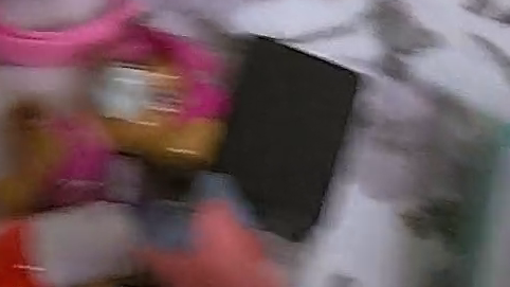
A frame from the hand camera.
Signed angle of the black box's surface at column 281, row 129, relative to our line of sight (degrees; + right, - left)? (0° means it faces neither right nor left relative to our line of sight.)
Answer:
18
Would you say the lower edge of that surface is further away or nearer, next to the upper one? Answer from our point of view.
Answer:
nearer
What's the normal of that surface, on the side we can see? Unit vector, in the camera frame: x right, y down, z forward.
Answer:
[0.26, -0.33, -0.91]
